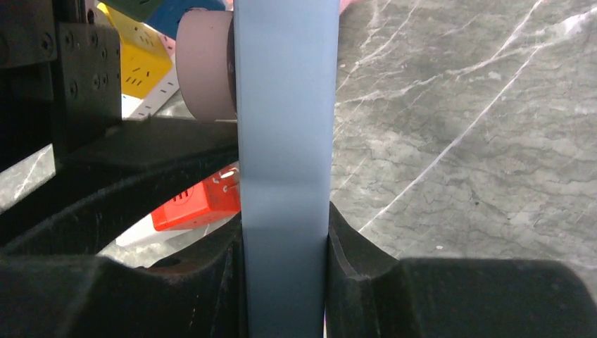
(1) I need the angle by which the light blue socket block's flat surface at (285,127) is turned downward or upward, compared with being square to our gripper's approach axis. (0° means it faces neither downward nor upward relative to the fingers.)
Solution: 33° up
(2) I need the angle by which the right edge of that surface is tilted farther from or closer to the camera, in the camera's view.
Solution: 2° closer
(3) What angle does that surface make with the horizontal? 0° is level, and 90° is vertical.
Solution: 34°
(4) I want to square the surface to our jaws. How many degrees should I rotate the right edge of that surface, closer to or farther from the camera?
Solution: turn it 2° closer to the camera
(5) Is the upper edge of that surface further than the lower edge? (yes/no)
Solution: no
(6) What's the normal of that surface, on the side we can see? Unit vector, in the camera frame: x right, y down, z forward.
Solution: (0.01, 0.30, -0.95)
